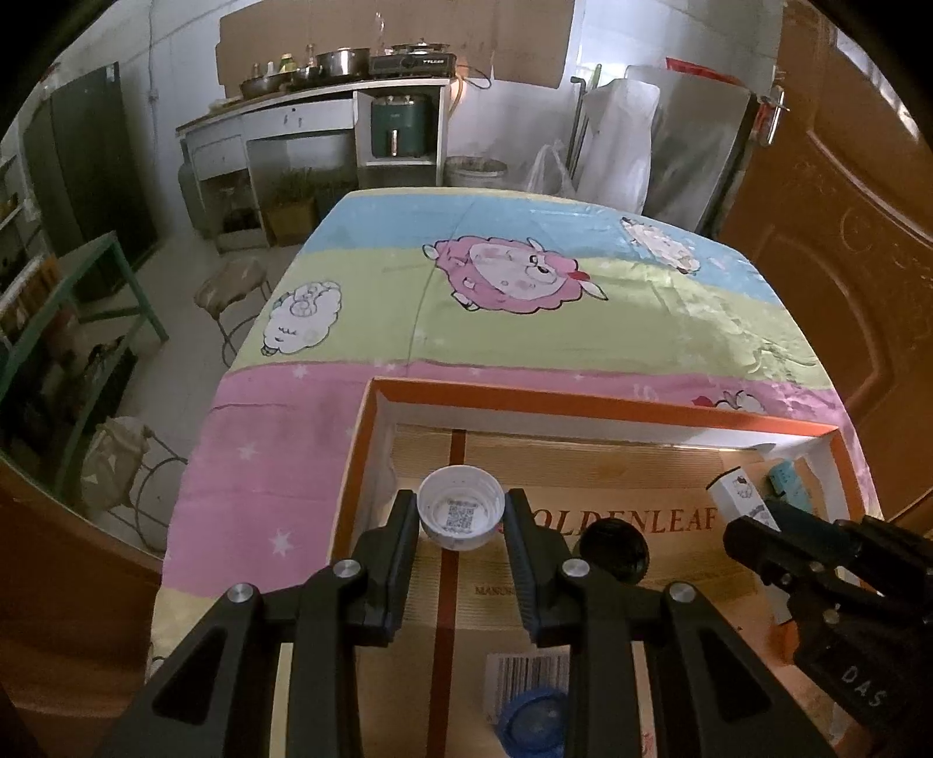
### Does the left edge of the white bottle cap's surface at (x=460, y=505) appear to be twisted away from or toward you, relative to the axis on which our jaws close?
Toward.

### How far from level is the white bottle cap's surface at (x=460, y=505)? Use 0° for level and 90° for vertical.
15 degrees.

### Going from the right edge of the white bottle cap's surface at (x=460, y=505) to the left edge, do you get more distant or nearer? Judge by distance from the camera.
Nearer.

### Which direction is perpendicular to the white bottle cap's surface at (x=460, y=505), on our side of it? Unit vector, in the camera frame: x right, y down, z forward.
[0.17, -0.45, -0.88]

